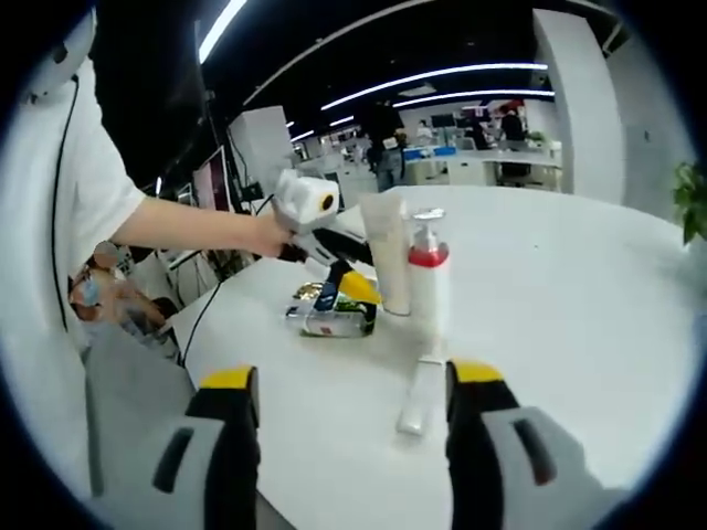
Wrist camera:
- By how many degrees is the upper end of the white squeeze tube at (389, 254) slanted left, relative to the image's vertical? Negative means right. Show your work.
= Ends: upper (378, 192); lower (397, 316)
Result: 9
